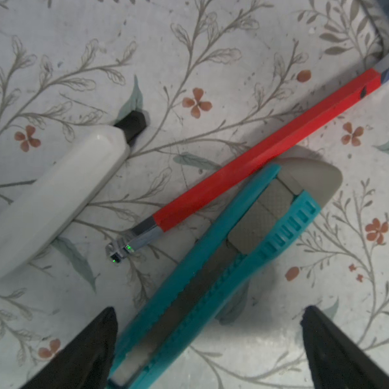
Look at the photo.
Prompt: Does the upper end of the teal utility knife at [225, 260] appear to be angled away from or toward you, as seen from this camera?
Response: Toward

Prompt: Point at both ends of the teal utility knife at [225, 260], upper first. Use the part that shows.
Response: [321, 155] and [107, 387]

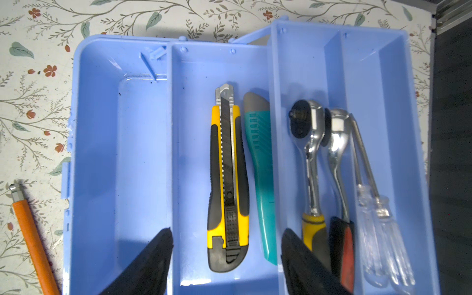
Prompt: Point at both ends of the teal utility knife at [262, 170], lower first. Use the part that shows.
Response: [271, 264] and [255, 91]

